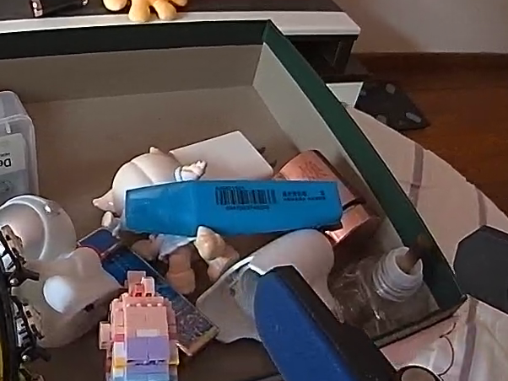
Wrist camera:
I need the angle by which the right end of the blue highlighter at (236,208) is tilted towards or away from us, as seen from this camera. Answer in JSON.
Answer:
{"direction": "away", "degrees": 15}
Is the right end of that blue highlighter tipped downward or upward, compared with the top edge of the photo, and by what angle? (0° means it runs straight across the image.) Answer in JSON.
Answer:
{"direction": "up", "degrees": 1}
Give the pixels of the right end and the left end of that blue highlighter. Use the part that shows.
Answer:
(350,204) and (122,208)
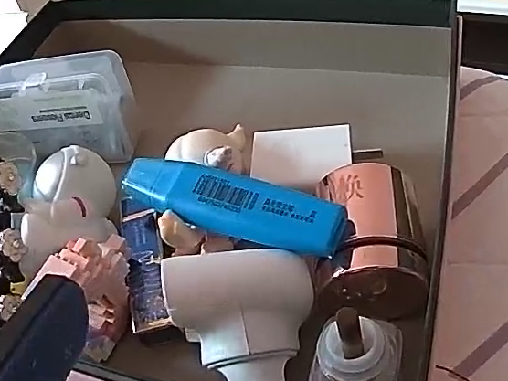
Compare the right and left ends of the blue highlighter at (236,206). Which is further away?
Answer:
the left end
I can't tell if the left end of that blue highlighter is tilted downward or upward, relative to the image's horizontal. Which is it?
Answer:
up
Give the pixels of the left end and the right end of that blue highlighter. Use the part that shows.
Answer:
(123,173) and (349,237)
